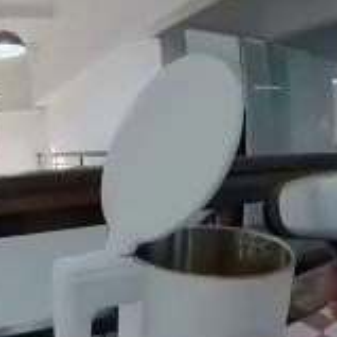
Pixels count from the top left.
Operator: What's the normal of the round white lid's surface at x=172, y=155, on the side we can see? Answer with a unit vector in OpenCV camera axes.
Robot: (-0.72, -0.38, -0.58)
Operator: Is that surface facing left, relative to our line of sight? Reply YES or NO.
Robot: YES
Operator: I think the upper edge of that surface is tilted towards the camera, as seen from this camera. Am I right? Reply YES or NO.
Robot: NO
